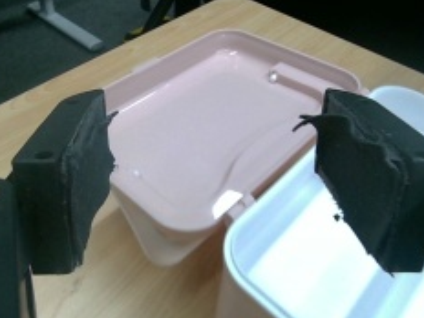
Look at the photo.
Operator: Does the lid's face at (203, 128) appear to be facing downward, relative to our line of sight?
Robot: No
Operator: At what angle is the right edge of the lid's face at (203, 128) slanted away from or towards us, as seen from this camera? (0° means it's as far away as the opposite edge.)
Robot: Towards by 2 degrees
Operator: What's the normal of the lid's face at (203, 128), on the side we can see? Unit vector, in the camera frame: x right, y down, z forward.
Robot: [-0.01, -0.72, -0.70]
